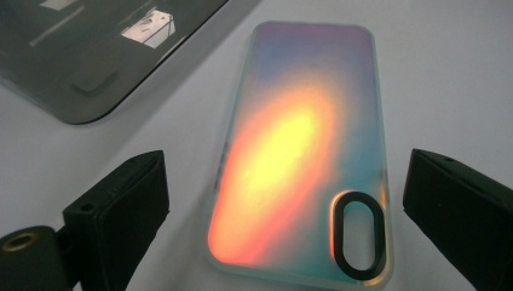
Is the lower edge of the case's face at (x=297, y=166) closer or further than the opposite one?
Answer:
closer
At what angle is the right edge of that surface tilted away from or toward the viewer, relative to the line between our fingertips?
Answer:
1° toward
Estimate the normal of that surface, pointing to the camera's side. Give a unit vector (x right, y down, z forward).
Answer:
[-0.02, -0.47, -0.88]
